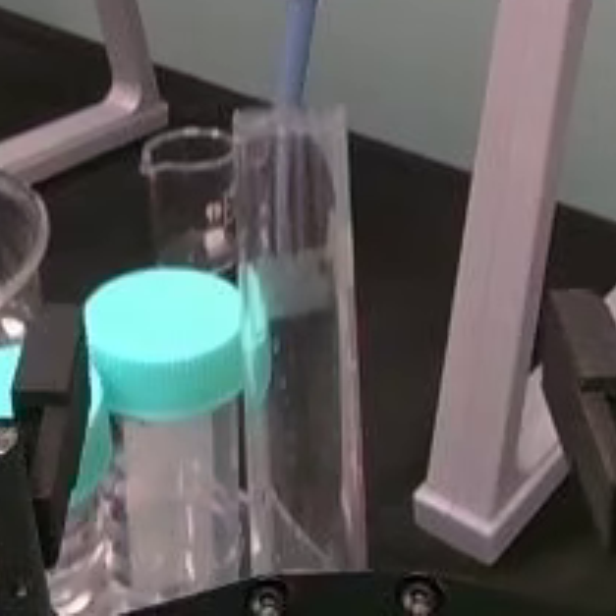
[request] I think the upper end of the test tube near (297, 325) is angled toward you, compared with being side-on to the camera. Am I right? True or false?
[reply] true
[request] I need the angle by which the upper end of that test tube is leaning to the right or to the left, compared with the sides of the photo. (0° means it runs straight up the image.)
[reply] to the left by 3°
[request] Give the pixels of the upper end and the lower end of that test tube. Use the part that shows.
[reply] (286, 107) and (309, 569)
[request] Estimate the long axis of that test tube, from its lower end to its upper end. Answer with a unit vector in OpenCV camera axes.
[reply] x=-0.04, y=-0.91, z=-0.40
